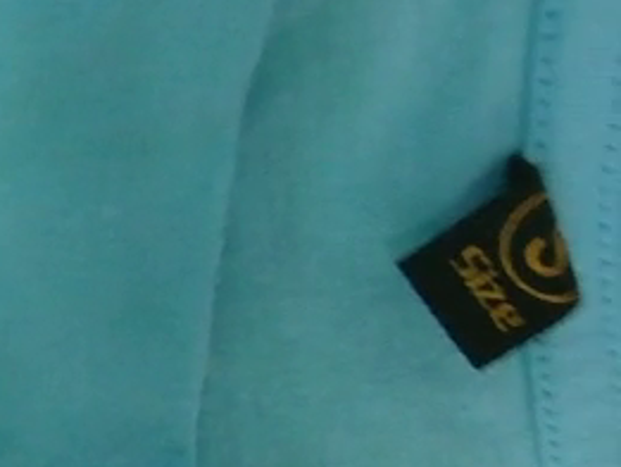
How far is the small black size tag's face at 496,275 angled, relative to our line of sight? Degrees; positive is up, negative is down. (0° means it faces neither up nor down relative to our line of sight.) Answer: -15
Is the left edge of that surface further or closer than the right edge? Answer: closer
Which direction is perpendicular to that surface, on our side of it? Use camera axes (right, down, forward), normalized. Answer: x=0.14, y=0.20, z=-0.97
